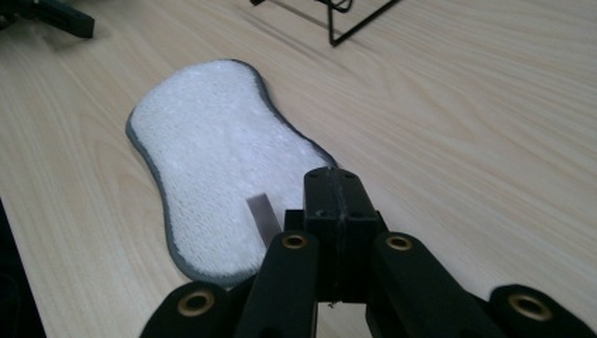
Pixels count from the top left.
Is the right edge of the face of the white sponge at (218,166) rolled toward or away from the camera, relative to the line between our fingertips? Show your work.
Normal (right, down, forward): [-0.13, -0.52, -0.84]
Line between the fingertips: [1.00, 0.01, 0.01]
Result: Toward.
